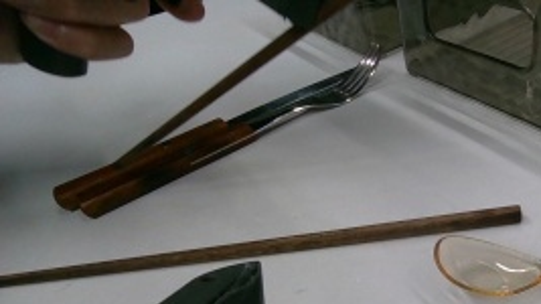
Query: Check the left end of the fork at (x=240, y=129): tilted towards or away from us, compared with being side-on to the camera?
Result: towards us
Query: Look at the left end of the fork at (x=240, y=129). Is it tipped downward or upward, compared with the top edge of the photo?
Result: downward
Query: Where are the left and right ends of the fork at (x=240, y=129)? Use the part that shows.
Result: (x=65, y=205) and (x=386, y=66)
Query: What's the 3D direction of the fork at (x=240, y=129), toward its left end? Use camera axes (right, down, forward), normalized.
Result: [-0.87, 0.44, -0.24]
